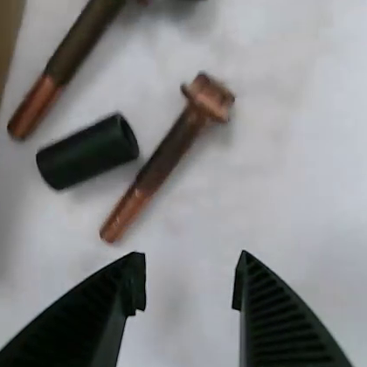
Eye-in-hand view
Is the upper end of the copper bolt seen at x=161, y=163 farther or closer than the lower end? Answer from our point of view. closer
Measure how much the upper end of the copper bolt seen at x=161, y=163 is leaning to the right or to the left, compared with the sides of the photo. right by 36 deg
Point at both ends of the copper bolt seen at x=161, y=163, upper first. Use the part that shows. x=220, y=82 and x=105, y=241
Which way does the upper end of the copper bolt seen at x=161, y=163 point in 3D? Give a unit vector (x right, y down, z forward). (0.58, -0.76, -0.28)
